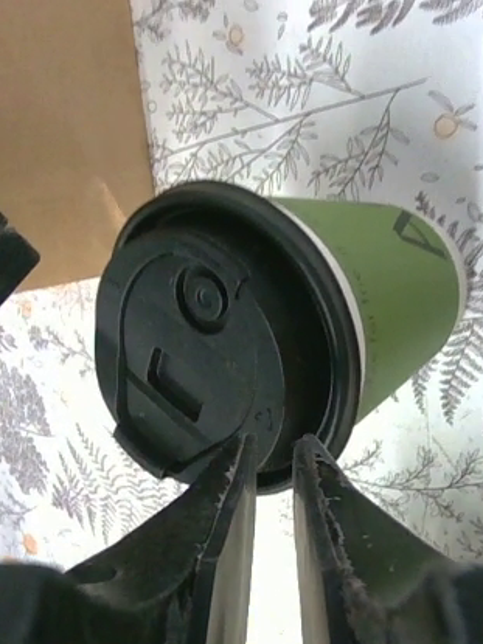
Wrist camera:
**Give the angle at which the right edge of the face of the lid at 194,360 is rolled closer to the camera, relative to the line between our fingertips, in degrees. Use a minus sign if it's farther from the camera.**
35

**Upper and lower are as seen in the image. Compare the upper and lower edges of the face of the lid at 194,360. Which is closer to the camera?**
Upper

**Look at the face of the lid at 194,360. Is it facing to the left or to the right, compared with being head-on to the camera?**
Left

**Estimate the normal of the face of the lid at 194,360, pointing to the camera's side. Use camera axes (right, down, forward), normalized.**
(-0.62, 0.24, -0.75)

